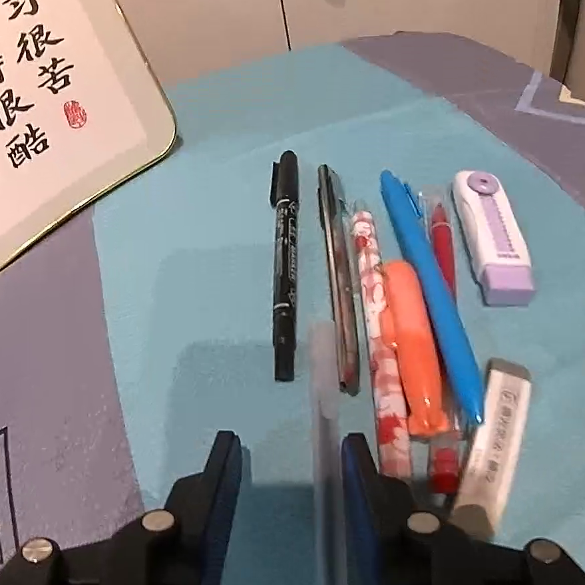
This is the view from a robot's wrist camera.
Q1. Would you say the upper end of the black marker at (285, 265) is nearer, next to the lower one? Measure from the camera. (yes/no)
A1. No

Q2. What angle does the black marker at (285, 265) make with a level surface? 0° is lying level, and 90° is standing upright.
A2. 2 deg

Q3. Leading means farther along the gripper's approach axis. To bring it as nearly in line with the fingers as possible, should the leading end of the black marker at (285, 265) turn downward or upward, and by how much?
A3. Turn it 45 deg down

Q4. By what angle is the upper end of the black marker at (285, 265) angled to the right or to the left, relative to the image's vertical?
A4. 0 deg

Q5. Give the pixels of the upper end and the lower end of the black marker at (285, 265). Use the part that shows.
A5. (285, 150) and (285, 381)

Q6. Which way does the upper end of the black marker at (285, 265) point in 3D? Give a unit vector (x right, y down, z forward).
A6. [-0.01, -0.80, 0.60]

